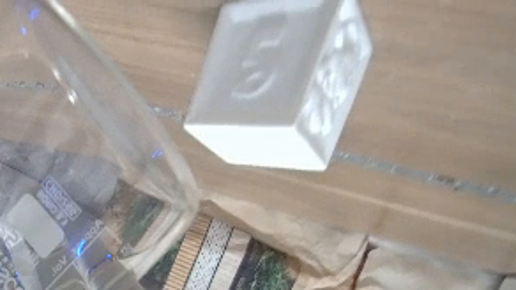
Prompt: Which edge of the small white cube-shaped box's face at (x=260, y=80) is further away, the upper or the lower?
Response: upper

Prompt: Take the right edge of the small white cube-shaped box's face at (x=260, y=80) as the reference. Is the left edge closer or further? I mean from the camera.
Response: further

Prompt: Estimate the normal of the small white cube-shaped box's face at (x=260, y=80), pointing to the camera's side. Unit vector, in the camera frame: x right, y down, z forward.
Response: (-0.31, -0.39, -0.87)

